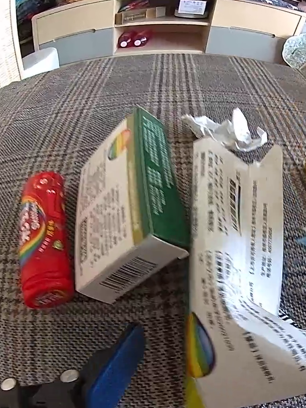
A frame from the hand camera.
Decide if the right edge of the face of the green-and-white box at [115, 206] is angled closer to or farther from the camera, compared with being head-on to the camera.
closer

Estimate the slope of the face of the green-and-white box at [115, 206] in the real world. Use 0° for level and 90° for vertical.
43°

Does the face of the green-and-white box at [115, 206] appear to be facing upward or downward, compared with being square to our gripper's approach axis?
up

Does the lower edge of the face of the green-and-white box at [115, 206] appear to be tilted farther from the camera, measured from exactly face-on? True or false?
false

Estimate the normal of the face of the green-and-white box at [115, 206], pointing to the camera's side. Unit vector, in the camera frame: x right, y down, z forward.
x=-0.72, y=-0.34, z=-0.60

